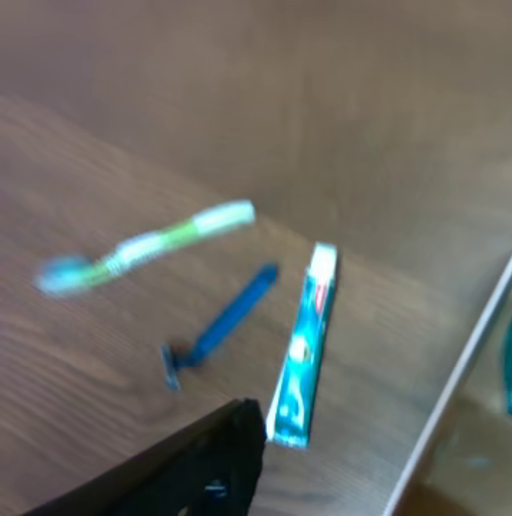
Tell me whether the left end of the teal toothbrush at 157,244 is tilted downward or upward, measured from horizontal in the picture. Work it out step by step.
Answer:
Ends: left 41,292; right 251,204
Result: Down.
